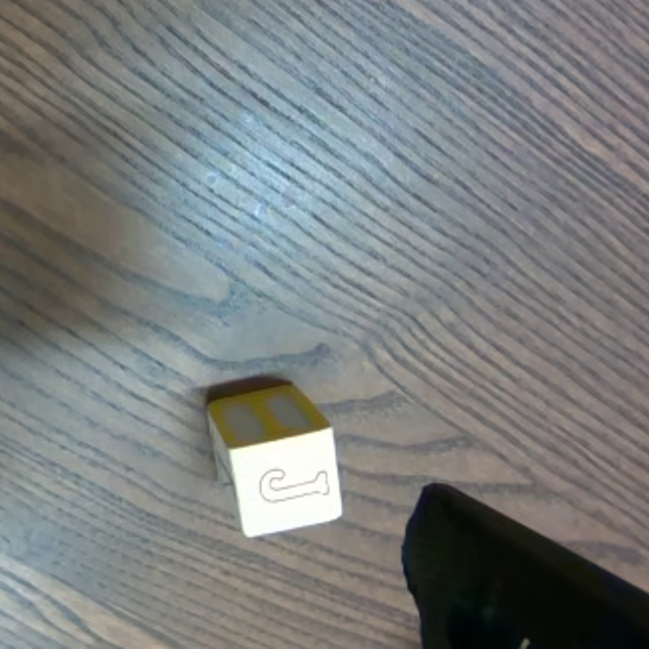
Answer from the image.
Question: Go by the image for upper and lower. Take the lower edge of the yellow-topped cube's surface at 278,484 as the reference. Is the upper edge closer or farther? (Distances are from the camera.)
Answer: closer

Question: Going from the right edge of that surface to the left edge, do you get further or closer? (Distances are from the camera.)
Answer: closer

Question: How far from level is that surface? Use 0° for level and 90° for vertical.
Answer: 1 degree

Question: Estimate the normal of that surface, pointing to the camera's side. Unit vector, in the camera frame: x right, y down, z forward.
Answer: (0.36, 0.31, -0.88)

